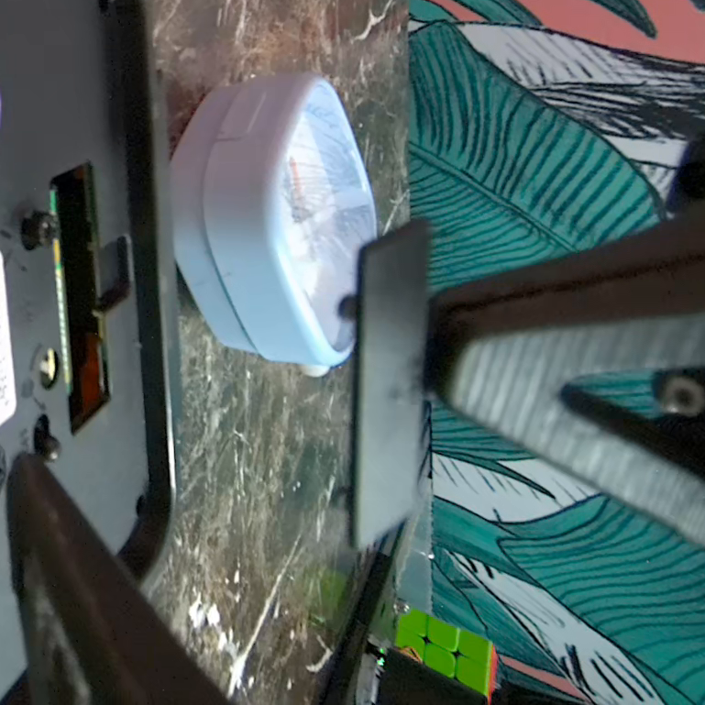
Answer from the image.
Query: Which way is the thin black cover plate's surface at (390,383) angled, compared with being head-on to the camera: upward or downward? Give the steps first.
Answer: Normal (right, down, forward): (0.81, 0.37, -0.46)
Result: Down
